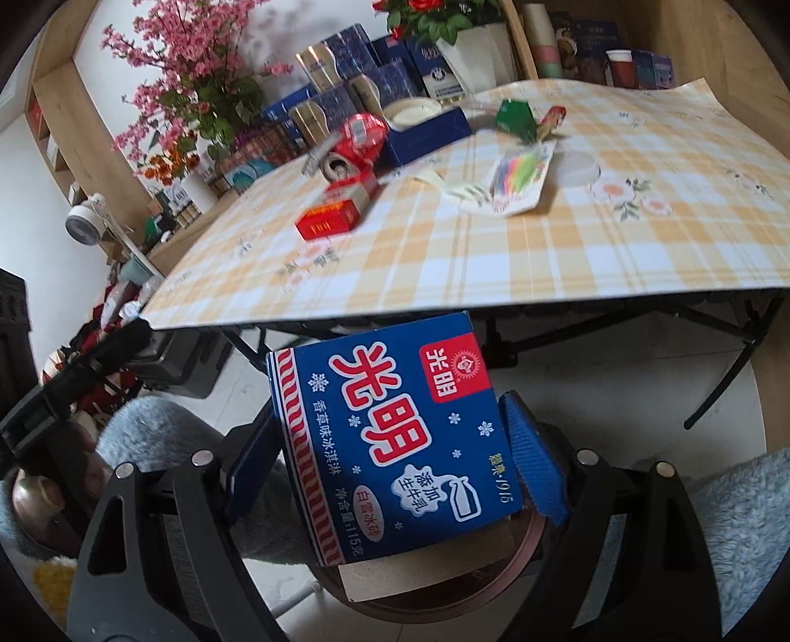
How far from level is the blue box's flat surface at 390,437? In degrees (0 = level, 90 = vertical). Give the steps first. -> Normal (right, down, forward): [0.09, -0.41, -0.91]
Up: [-0.37, -0.61, -0.70]
Result: 32°.
